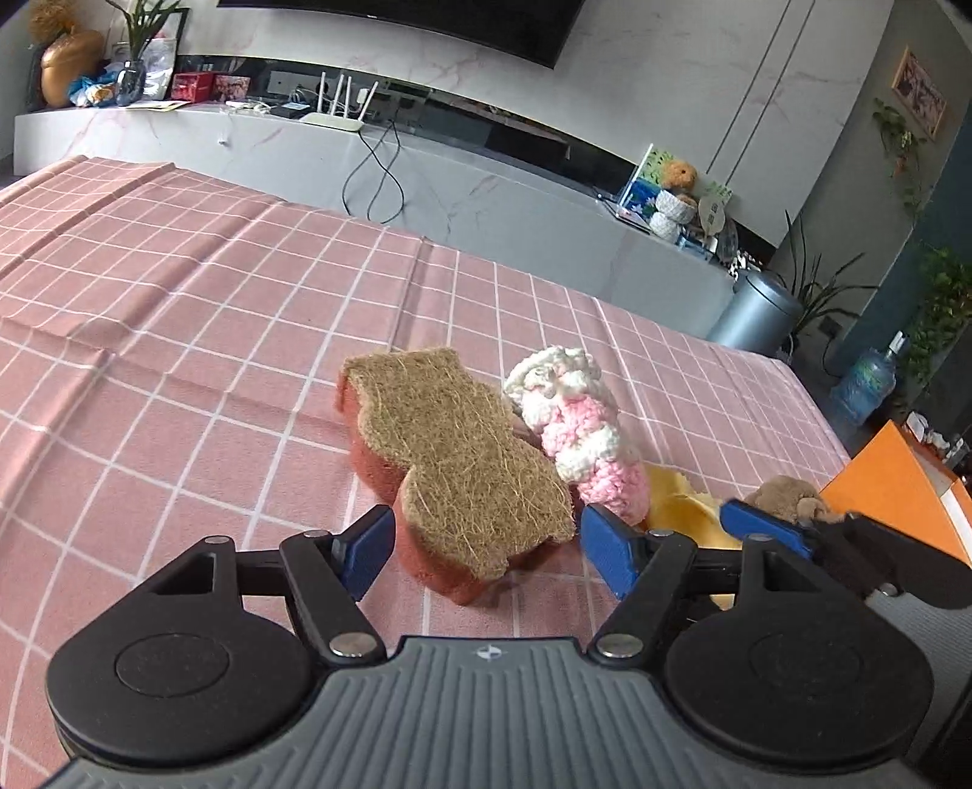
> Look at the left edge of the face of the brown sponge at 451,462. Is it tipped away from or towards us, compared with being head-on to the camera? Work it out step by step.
Normal (right, down, forward): (0.37, -0.67, -0.64)
Result: Towards.
